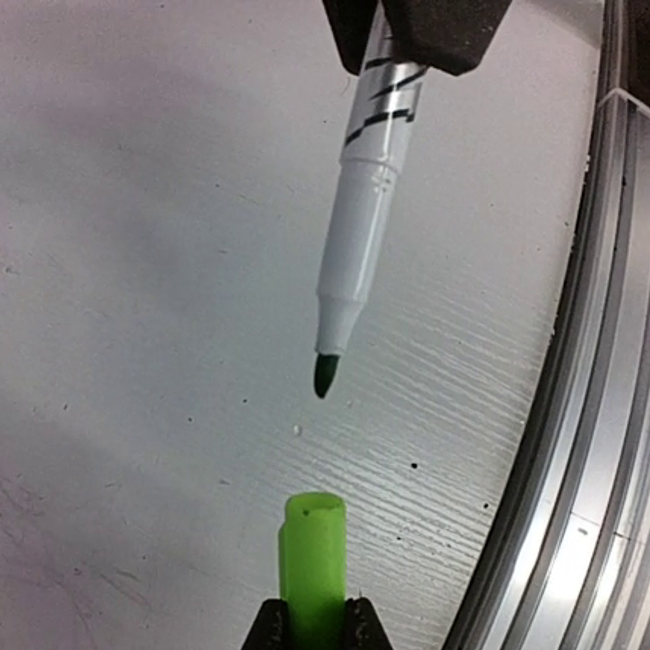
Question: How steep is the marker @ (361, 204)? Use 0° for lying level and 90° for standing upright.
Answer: 27°

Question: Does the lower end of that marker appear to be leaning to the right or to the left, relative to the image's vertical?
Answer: Left

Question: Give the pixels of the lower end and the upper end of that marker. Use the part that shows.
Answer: (318, 397) and (404, 10)

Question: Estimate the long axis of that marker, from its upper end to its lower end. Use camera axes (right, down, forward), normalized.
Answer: x=-0.21, y=0.97, z=0.11

